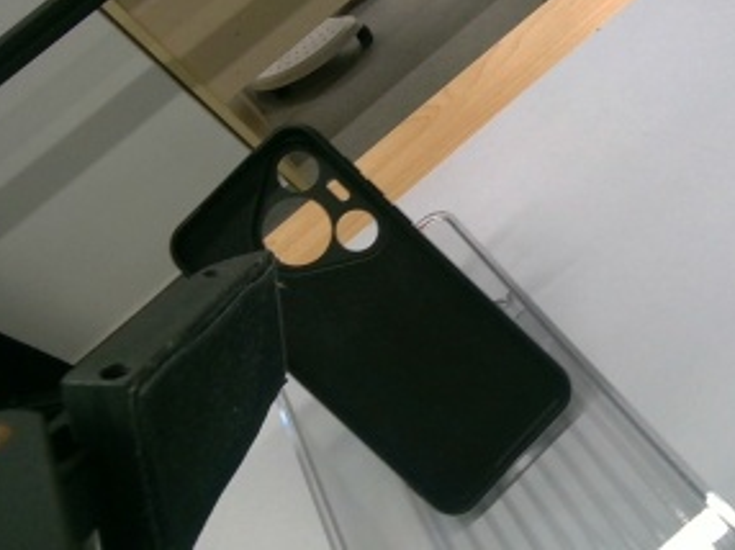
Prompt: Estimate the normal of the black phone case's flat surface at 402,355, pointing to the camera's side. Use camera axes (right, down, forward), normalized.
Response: (-0.12, 0.01, -0.99)

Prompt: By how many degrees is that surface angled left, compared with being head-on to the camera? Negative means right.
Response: 3

